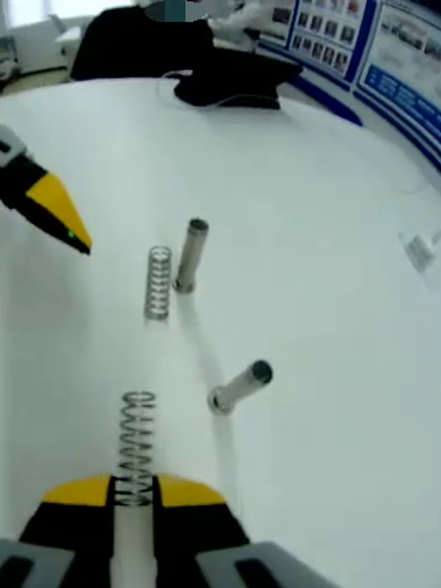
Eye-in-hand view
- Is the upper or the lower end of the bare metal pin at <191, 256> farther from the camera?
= lower
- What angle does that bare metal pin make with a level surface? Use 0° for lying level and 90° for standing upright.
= 89°
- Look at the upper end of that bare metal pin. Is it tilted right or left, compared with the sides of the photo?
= right
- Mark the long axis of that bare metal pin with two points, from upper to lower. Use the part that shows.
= <200, 219> and <181, 293>
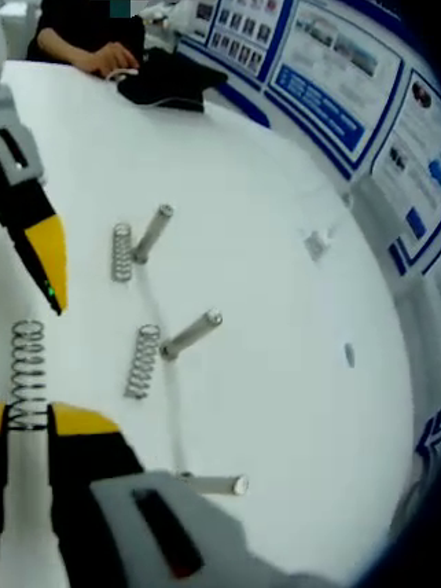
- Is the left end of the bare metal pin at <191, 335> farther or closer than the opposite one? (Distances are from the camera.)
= farther
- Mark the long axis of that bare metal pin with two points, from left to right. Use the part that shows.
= <161, 355> and <220, 313>
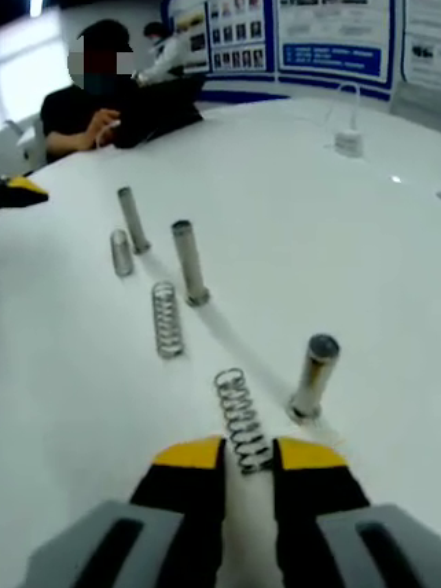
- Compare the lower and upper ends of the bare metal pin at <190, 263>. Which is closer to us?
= upper
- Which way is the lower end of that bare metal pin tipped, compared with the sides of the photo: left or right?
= right
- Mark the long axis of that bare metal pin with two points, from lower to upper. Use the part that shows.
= <200, 305> and <180, 220>
